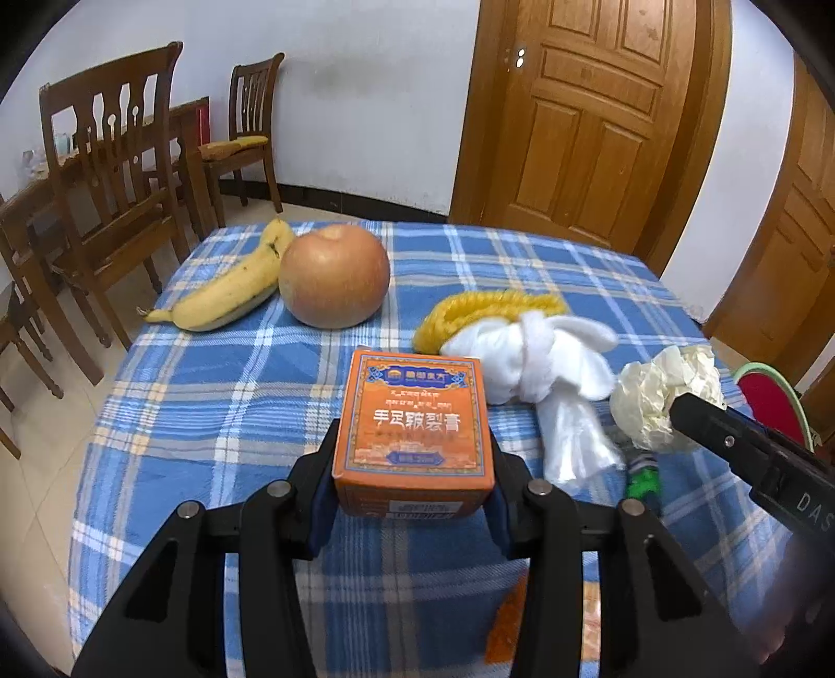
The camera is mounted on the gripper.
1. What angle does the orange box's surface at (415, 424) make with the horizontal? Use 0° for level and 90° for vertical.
6 degrees.
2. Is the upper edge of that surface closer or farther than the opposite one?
Farther.
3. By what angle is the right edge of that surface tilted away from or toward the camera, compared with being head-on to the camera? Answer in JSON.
{"direction": "away", "degrees": 2}
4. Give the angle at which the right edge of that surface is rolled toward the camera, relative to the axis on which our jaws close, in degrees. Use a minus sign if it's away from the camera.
-1
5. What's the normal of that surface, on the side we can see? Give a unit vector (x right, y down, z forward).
(0.04, -0.65, -0.76)
